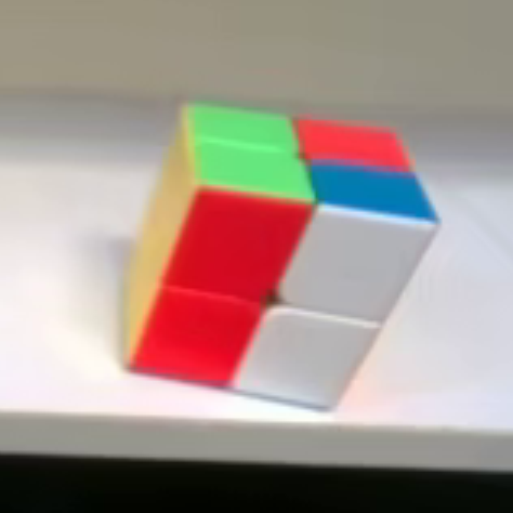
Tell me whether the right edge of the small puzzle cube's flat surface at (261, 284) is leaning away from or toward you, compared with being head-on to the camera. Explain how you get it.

Normal (right, down, forward): [0.12, 0.48, -0.87]
Result: Away.

